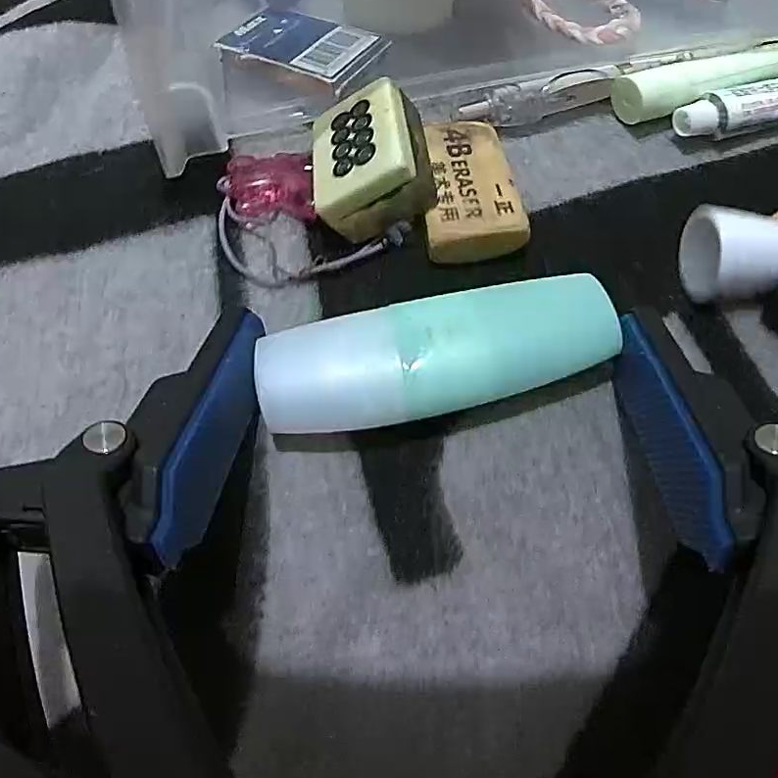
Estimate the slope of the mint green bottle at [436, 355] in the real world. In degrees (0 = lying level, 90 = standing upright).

2°

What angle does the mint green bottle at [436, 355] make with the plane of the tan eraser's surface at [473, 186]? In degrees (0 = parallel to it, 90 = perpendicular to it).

1°

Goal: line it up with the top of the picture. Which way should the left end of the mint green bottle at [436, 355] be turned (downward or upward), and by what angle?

turn it 13° up

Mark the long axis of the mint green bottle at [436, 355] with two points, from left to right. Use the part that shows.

[254, 390] and [616, 308]

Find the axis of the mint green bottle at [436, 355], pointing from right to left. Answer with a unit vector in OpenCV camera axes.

(-0.97, 0.22, -0.06)

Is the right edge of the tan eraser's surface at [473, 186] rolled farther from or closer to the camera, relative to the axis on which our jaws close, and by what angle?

2° farther

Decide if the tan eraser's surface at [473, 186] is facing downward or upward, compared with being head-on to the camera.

up

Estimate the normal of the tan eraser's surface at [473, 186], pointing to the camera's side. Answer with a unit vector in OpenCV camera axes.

(-0.03, -0.42, -0.91)

